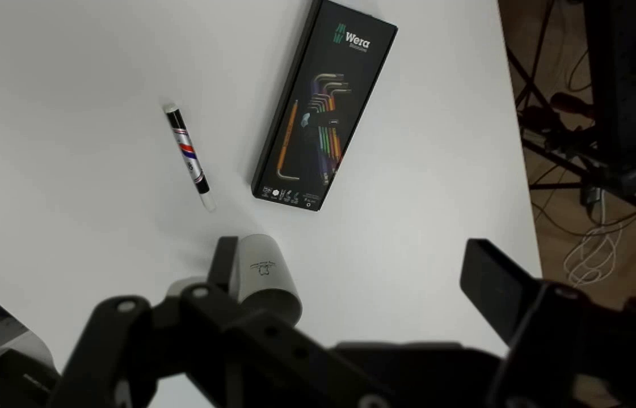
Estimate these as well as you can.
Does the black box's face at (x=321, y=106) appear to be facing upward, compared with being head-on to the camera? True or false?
False.
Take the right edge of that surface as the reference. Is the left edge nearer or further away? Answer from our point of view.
Nearer.
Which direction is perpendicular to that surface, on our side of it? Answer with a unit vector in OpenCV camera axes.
x=0.23, y=0.48, z=-0.85
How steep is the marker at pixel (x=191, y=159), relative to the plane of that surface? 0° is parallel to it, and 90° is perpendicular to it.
2 degrees.
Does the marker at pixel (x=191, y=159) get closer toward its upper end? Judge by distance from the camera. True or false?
True.
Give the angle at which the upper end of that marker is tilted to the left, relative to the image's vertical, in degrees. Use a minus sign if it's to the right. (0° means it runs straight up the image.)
22
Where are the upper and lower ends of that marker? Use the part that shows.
(x=169, y=104) and (x=212, y=211)
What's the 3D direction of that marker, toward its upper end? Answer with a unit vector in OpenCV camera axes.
x=-0.19, y=-0.81, z=-0.55
